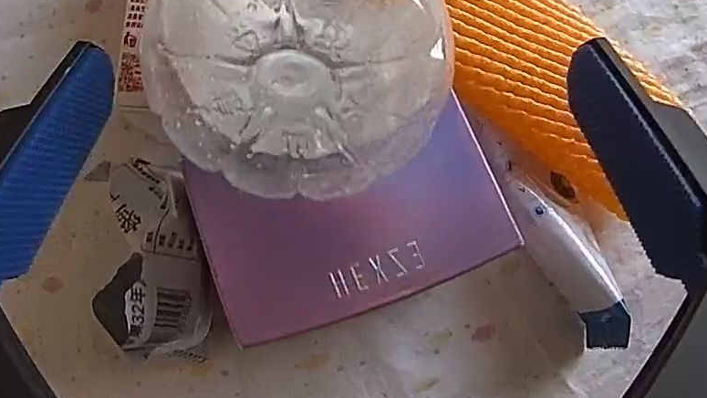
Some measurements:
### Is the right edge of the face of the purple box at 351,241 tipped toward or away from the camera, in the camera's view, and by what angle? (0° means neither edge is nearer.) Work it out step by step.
Normal (right, down, forward): [0.11, -0.11, -0.99]
Result: away by 6°

